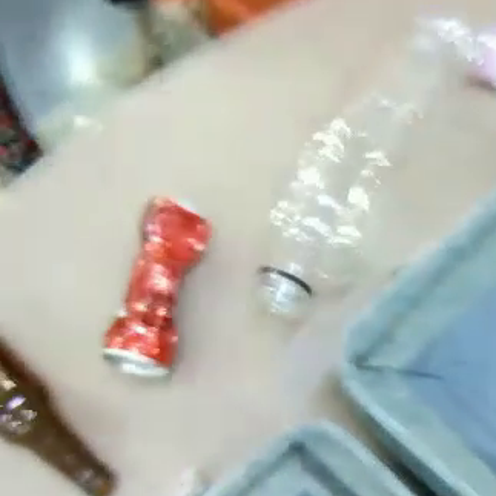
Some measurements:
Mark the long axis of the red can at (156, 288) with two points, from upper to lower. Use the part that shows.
(184, 204) and (132, 374)
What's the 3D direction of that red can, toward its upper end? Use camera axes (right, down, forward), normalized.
(0.22, -0.83, 0.51)
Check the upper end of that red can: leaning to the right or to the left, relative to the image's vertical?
Right.
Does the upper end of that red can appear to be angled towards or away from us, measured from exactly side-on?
Away.
